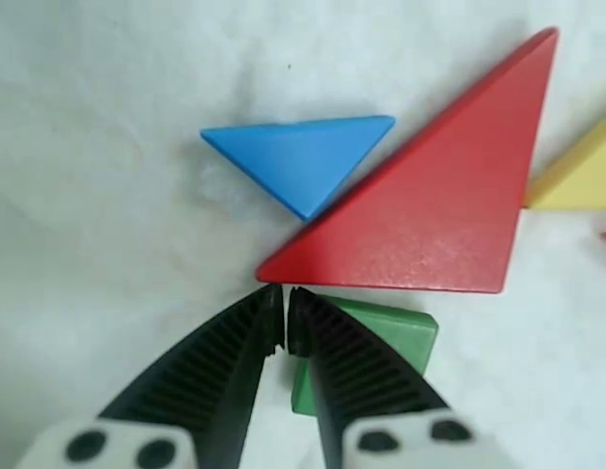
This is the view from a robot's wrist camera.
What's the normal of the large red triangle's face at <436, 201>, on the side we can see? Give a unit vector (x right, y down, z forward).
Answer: x=0.06, y=0.28, z=-0.96
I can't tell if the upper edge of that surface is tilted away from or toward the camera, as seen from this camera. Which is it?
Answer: Toward
